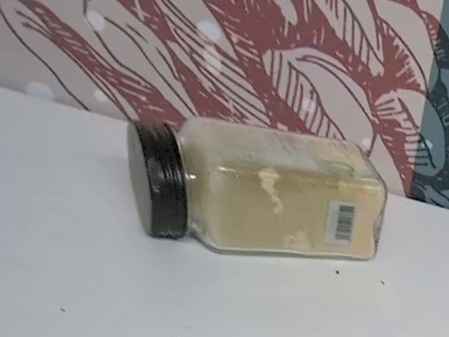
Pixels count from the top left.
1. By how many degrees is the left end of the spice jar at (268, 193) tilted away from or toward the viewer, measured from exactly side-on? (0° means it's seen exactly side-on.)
15° toward the viewer
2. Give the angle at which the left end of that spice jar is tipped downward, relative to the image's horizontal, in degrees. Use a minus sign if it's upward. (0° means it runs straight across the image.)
-6
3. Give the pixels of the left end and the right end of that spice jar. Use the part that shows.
(131, 177) and (387, 206)
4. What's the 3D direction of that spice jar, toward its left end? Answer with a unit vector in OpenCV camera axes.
x=-0.98, y=0.00, z=-0.21
